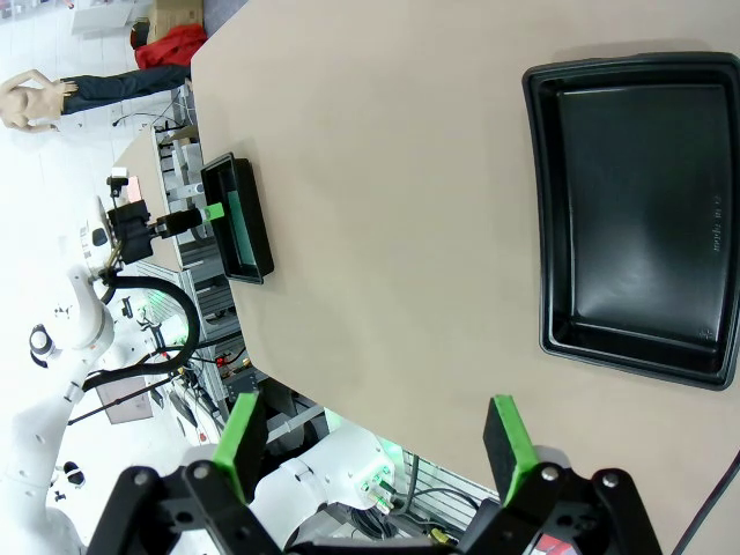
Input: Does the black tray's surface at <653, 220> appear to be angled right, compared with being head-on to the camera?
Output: No.
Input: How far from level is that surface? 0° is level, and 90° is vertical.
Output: 0 degrees.
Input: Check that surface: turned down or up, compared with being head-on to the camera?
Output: Down.
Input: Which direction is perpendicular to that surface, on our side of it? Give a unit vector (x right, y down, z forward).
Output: [-0.72, 0.29, -0.63]
